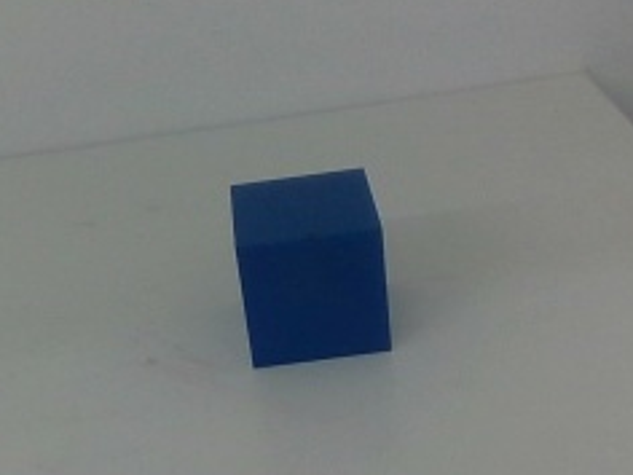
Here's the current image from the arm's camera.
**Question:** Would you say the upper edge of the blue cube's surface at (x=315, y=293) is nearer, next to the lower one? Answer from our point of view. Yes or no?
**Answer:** yes

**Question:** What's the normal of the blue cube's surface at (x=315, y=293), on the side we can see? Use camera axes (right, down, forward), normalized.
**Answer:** [0.11, 0.52, -0.84]

